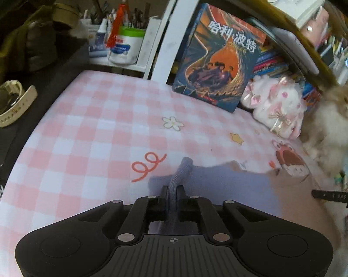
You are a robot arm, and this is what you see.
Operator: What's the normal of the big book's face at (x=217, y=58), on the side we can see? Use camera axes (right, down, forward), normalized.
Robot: x=0.01, y=0.48, z=-0.88
